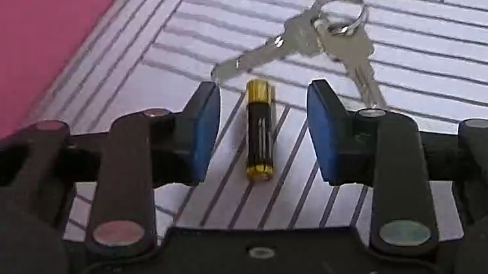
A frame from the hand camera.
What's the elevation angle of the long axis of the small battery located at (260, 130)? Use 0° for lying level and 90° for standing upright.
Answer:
6°
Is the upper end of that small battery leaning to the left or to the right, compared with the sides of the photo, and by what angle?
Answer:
0°
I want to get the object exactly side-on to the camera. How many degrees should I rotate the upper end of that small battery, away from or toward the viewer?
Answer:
Turn it toward the viewer by 25°
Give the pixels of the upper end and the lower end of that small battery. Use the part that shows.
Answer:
(261, 78) and (260, 180)
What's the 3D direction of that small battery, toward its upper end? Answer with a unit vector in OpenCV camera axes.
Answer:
x=0.02, y=-0.92, z=0.40
